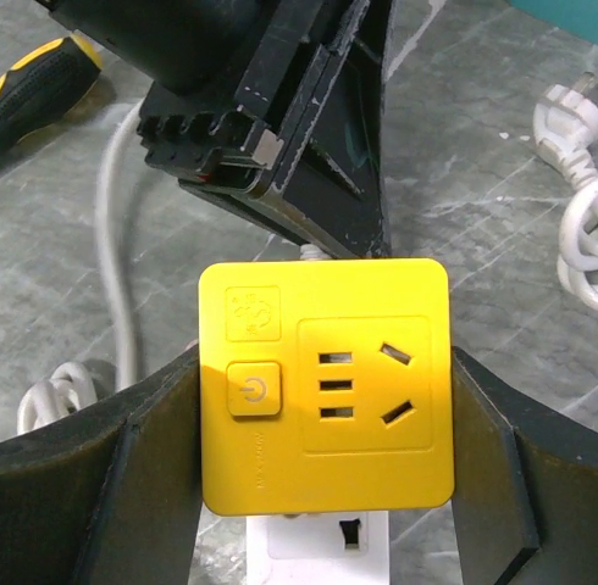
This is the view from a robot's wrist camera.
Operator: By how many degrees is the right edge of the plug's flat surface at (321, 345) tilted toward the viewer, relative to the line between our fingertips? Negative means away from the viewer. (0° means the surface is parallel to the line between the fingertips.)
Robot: -2
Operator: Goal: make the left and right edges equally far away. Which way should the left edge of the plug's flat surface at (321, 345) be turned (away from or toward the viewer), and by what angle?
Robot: Turn it toward the viewer by 2°
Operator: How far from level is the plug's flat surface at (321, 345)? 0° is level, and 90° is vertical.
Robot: 16°
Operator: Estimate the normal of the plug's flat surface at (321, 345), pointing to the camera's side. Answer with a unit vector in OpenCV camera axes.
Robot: x=-0.08, y=0.02, z=-1.00
